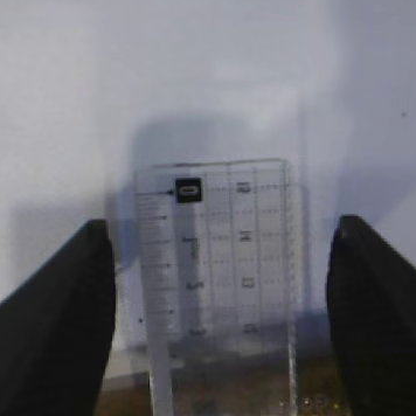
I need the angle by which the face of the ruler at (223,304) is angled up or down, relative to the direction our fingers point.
Up by 12 degrees.
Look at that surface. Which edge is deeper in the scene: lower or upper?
The lower edge.
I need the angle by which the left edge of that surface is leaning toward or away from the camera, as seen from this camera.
Toward the camera by 8 degrees.
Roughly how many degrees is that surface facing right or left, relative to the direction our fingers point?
Right by 5 degrees.
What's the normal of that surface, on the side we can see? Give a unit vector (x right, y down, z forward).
x=0.09, y=0.37, z=-0.92
